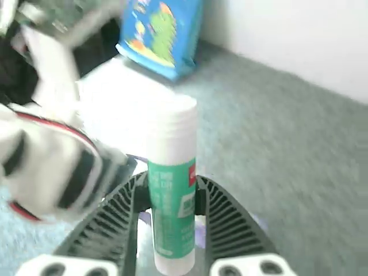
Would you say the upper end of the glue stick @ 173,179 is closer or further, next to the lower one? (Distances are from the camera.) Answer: closer
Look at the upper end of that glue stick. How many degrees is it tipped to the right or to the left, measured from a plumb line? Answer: right by 19 degrees
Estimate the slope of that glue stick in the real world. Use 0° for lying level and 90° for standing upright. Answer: 63 degrees
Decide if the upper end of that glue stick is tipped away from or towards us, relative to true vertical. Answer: away
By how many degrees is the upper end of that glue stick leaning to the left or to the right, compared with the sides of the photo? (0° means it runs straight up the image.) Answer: left by 1 degree
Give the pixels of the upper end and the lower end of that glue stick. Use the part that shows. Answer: 172,94 and 175,275
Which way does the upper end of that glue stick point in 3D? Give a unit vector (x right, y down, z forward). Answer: (0.00, -0.91, -0.42)
